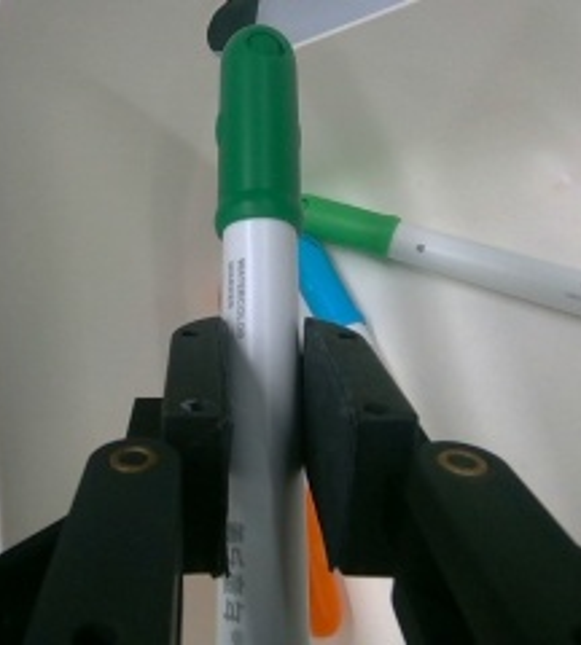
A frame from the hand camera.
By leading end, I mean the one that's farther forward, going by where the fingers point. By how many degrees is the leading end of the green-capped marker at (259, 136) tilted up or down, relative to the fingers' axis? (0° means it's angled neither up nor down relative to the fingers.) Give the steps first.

Ends: upper (263, 25); lower (256, 236)
Axis, lower to upper (right, down, forward): [0.02, -0.96, 0.27]
Fingers: [-0.14, -0.31, 0.94]
Result: up by 57°

